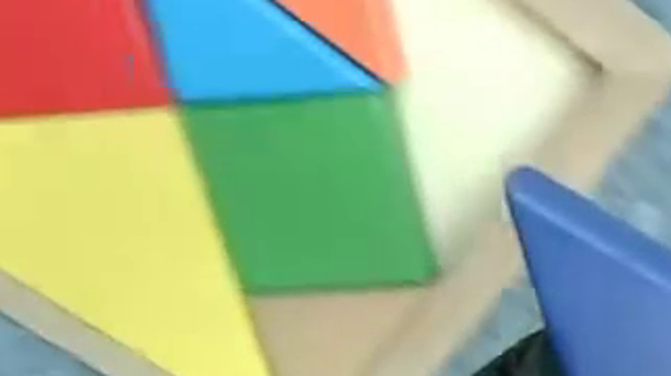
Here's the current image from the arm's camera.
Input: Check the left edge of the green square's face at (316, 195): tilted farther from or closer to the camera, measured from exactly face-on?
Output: farther
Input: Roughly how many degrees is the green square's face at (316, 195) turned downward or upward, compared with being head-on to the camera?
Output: 25° down
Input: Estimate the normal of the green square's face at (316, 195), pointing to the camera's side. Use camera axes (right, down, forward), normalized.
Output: x=-0.33, y=0.40, z=-0.86
